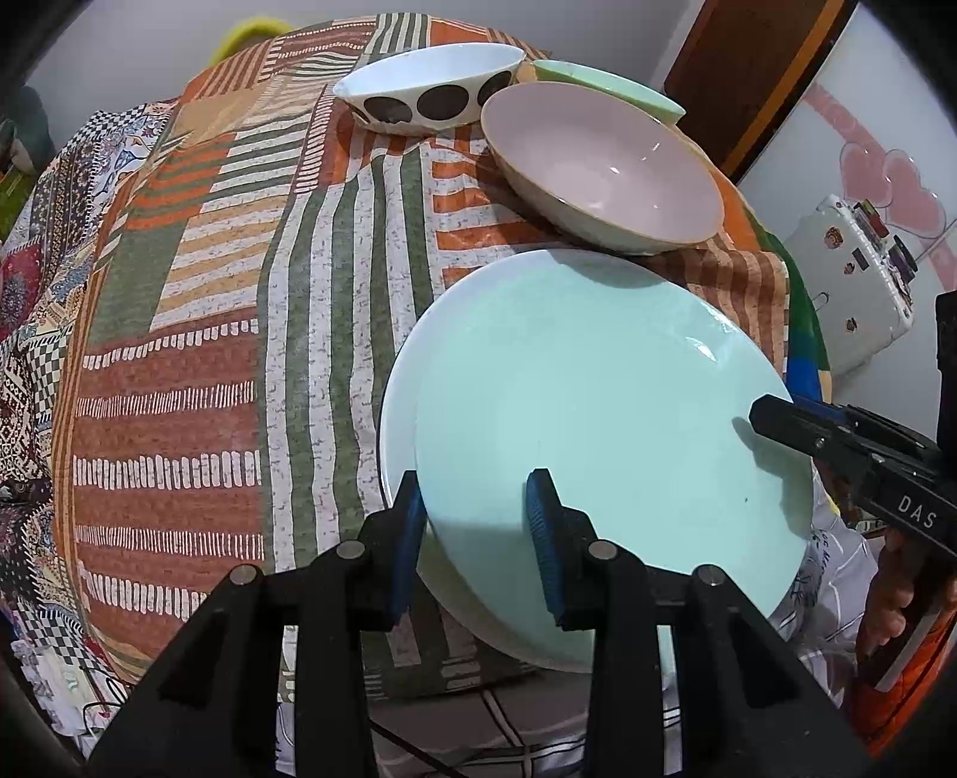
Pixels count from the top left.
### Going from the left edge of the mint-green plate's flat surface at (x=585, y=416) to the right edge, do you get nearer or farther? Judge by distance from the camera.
farther

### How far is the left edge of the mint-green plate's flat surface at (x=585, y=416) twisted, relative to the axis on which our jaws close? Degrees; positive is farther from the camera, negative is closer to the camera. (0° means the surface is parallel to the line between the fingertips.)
-7

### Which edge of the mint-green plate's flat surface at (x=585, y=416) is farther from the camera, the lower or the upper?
the upper edge

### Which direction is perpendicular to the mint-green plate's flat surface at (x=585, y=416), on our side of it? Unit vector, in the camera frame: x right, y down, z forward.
[0.14, -0.41, -0.90]

